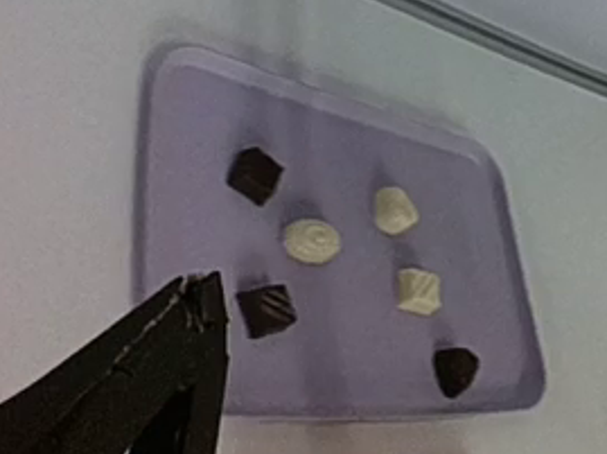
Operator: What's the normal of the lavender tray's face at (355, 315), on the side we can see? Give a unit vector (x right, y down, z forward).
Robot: (0.58, -0.31, -0.75)
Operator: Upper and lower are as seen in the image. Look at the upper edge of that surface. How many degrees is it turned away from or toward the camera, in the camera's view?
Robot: Away by 18°
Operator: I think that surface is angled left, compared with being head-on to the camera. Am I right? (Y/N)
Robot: N
